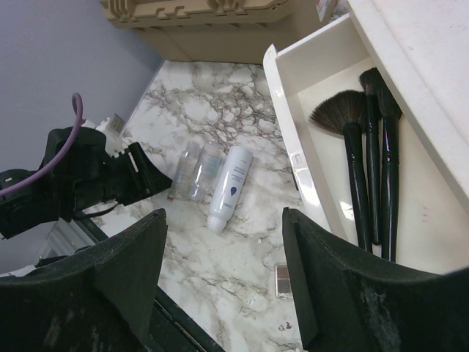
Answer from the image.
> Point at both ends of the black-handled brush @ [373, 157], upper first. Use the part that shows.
[371, 68] and [375, 244]
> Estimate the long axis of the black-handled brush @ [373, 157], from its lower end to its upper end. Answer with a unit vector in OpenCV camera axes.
(0.10, -0.96, 0.25)
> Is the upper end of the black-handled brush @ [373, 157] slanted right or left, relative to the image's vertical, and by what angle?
Left by 1°
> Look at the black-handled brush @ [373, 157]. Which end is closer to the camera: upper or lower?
The lower end
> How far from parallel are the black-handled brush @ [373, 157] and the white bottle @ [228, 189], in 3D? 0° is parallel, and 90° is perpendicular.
15°
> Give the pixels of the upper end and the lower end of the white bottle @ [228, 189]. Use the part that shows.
[243, 147] and [213, 231]
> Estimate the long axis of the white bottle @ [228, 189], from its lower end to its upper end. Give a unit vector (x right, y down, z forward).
(0.33, -0.93, 0.14)
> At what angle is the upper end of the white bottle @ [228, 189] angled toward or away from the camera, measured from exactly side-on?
Away from the camera by 5°
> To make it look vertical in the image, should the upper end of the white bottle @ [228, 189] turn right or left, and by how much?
Turn it left by 19°
